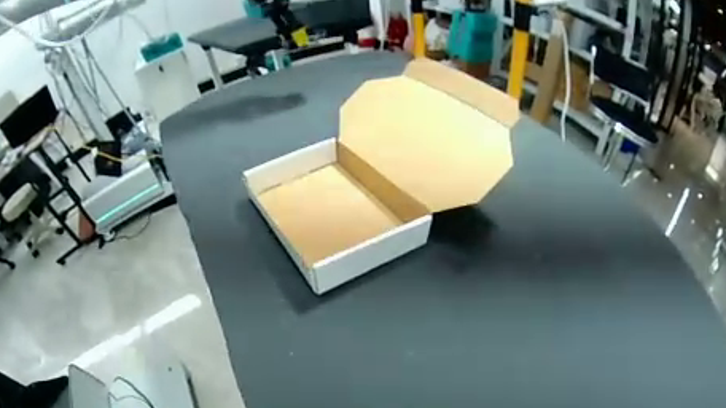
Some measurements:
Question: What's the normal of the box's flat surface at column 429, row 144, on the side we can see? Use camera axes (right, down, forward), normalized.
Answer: x=-0.46, y=-0.42, z=-0.78

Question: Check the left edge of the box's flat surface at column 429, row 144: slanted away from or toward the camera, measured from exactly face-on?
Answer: Away.

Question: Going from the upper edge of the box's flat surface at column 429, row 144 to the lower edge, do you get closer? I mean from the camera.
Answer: Yes.

